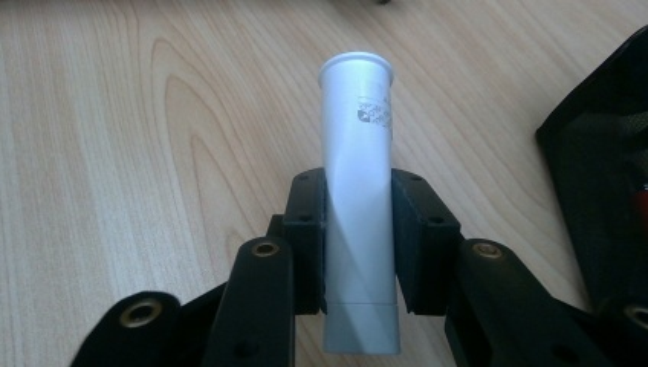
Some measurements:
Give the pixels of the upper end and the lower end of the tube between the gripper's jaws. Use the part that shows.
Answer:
(369,52) and (358,354)
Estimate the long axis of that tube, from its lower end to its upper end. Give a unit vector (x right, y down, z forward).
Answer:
[0.07, -0.95, 0.30]
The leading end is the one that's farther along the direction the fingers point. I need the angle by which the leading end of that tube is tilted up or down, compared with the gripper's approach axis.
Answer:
up by 54 degrees
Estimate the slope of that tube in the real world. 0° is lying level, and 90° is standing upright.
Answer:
9 degrees
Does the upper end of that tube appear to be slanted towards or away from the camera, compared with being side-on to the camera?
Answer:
away
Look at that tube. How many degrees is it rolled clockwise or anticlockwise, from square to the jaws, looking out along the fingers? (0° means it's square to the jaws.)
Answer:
clockwise by 5 degrees
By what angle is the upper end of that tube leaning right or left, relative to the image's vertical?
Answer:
right by 2 degrees
